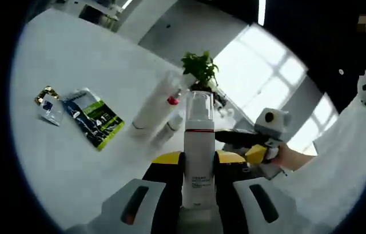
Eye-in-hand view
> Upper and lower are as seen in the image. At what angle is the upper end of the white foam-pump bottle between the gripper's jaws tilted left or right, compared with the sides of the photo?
0 degrees.
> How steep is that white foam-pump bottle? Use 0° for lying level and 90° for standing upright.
36 degrees.
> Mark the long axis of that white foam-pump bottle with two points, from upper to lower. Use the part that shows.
column 199, row 91 and column 198, row 208
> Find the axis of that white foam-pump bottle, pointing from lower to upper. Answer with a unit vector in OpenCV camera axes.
x=0.04, y=-0.98, z=0.22
